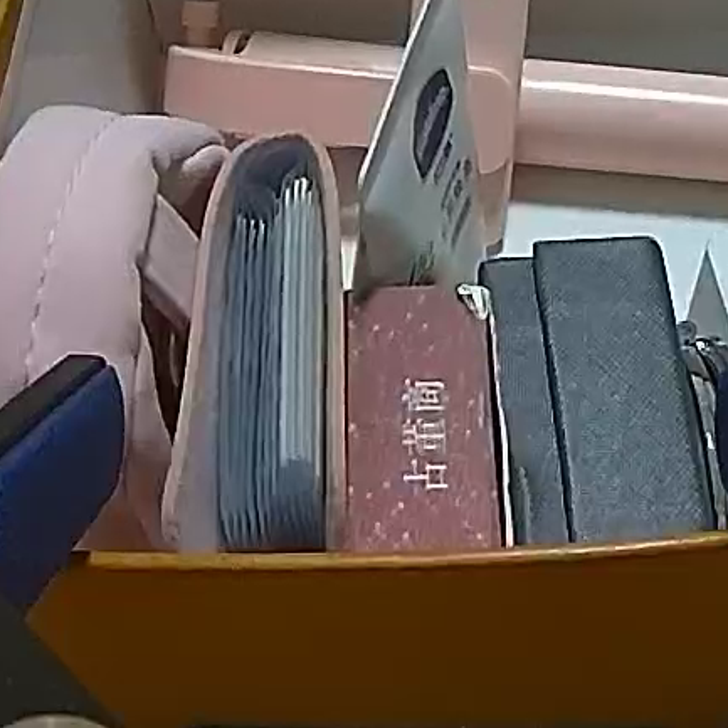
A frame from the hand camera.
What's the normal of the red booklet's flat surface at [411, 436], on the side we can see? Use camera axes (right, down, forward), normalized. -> (0.11, -0.54, -0.83)
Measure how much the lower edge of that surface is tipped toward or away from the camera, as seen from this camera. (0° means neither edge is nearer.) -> 30° toward the camera
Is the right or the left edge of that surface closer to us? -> the left edge
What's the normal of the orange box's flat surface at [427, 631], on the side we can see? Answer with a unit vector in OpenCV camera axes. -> (0.01, 0.78, -0.62)
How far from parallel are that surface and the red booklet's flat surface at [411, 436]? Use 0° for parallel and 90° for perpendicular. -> 84°
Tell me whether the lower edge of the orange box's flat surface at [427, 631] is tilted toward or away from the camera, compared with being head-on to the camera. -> away from the camera
